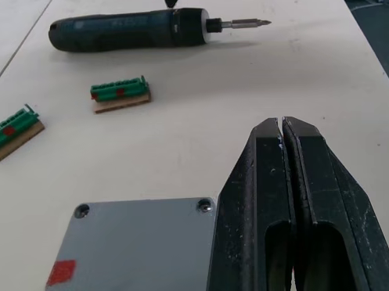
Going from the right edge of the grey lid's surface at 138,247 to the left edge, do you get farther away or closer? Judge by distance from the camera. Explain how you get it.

Normal (right, down, forward): x=-0.24, y=-0.57, z=-0.79
Result: Farther away

